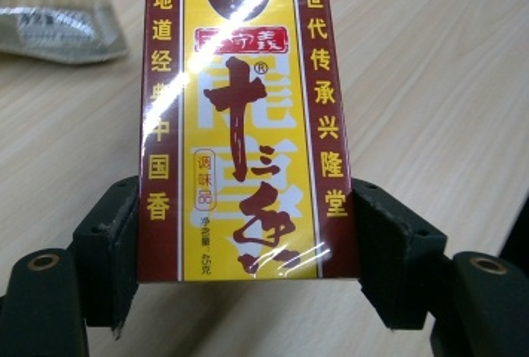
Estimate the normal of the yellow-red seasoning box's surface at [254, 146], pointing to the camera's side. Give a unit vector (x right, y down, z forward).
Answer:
(0.15, -0.19, -0.97)
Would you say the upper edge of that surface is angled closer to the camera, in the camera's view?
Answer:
No.
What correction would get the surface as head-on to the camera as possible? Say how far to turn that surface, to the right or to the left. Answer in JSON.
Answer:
{"turn": "left", "degrees": 7}
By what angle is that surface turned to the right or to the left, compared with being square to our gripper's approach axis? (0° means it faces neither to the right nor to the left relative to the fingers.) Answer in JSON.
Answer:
{"direction": "none", "degrees": 0}
